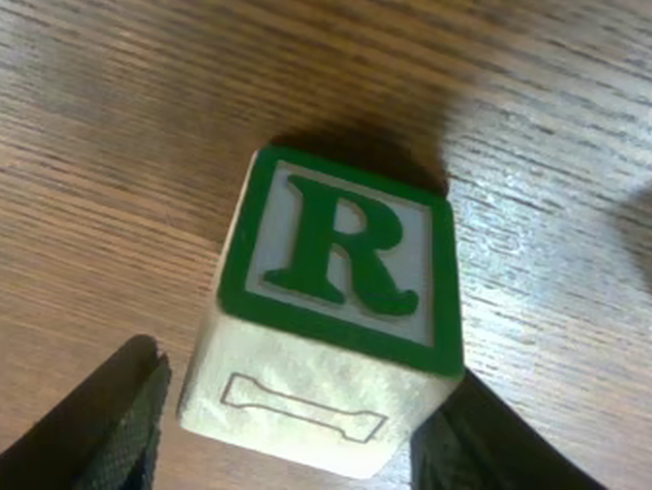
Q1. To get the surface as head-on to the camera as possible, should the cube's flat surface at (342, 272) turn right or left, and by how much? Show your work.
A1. Normal (right, down, forward): [0.28, -0.52, -0.81]
Result: turn it 20° left

